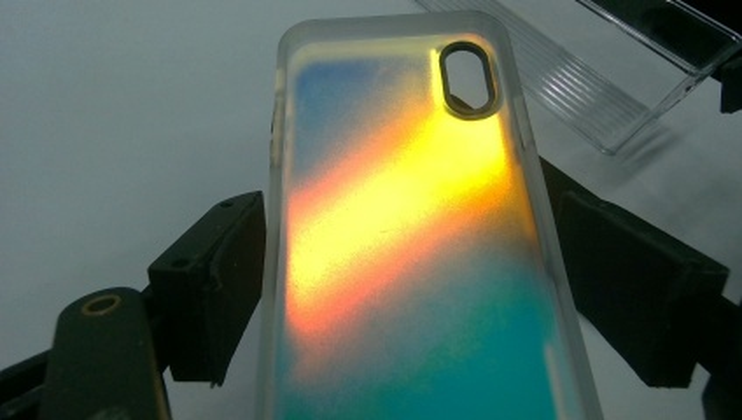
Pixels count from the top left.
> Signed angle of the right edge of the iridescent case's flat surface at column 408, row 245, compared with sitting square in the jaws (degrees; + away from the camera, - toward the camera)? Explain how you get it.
Normal (right, down, forward): (-0.05, -0.37, -0.93)
Line between the fingertips: (1.00, 0.01, 0.00)
Result: -3
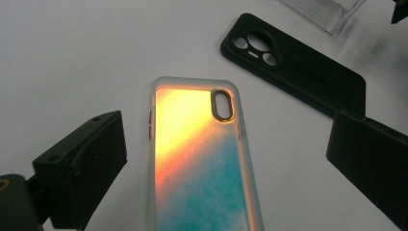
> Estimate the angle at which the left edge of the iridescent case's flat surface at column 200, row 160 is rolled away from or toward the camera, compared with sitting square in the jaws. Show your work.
Normal (right, down, forward): (0.24, -0.45, -0.86)
Line between the fingertips: (1.00, 0.01, 0.00)
Result: toward the camera by 14°
